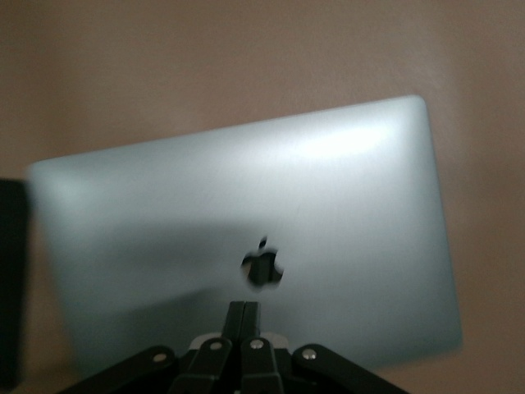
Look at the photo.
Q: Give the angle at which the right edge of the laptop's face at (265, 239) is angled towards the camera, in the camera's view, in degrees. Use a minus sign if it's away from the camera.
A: -5
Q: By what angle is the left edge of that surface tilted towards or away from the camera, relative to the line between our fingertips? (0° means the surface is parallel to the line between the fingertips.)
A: 5° towards.
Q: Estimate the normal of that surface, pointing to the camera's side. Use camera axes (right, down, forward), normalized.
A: x=0.07, y=0.03, z=-1.00
